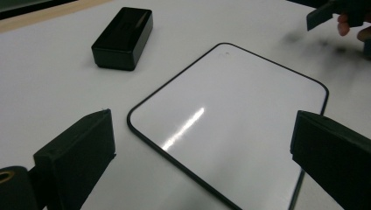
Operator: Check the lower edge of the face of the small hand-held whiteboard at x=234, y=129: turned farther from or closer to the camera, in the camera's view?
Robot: Closer.
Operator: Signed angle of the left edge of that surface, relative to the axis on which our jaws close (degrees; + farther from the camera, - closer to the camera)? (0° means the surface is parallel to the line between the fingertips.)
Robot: -4
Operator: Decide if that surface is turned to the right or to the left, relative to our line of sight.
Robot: Right.
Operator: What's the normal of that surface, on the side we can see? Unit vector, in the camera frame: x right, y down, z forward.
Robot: (0.08, -0.67, -0.74)
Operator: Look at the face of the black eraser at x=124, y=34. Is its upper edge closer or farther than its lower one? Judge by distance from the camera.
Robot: Farther.
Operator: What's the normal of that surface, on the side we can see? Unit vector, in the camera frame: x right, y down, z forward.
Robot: (0.08, -0.65, -0.75)
